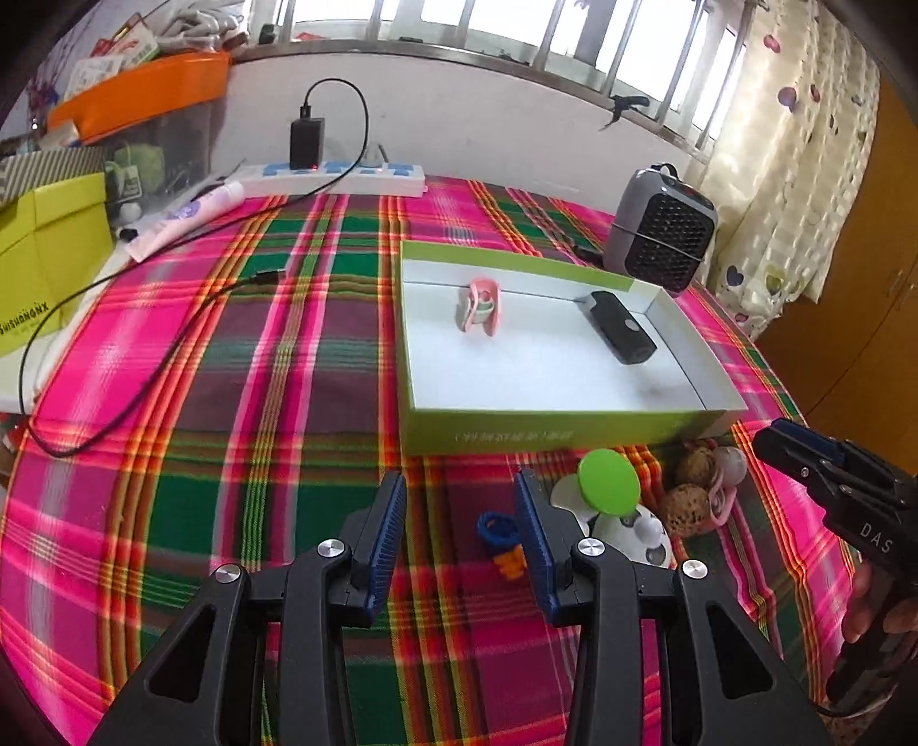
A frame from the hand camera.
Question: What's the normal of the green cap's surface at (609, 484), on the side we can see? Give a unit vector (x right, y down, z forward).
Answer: [0.20, -0.66, -0.72]

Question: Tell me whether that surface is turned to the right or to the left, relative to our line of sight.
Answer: Right

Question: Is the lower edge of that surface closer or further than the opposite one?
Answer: Closer

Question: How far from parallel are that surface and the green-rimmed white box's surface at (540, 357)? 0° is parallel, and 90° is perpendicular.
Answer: 0°

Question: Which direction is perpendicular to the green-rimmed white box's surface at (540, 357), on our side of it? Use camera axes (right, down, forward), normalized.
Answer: [0.21, -0.66, -0.72]

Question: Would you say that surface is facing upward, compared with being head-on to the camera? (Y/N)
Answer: Y

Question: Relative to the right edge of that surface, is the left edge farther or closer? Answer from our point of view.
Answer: Closer

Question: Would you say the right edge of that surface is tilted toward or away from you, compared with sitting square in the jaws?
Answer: Away

